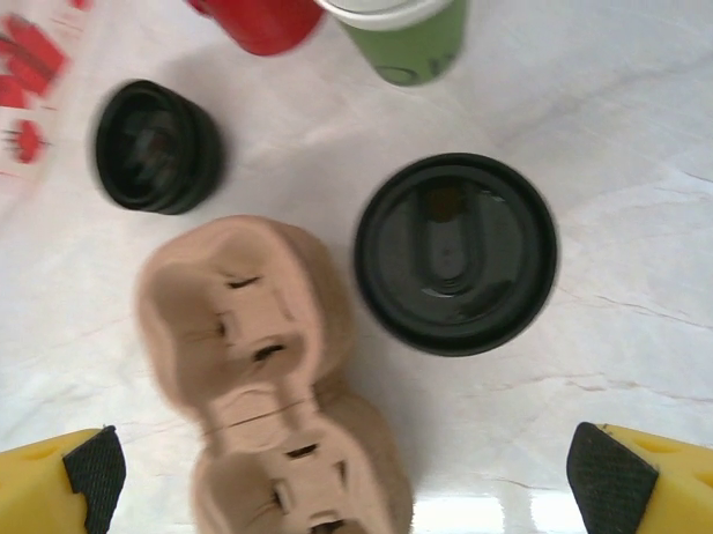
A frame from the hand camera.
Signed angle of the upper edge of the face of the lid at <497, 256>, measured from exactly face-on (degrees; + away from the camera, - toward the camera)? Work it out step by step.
Normal (right, down, forward): [-0.28, -0.04, -0.96]
Result: 4
